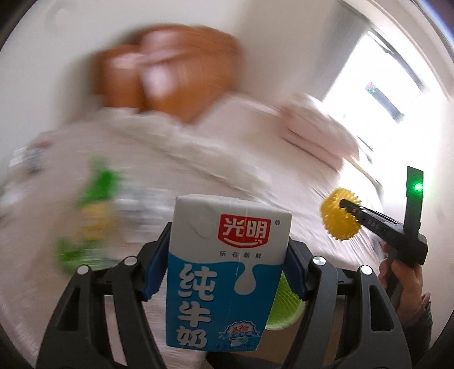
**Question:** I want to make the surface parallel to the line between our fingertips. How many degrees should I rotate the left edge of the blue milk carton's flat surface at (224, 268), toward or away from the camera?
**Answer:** Turn it away from the camera by 6°

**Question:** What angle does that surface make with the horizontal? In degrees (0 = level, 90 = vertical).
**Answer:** 32°

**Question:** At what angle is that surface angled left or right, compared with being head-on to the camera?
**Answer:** Right by 8°

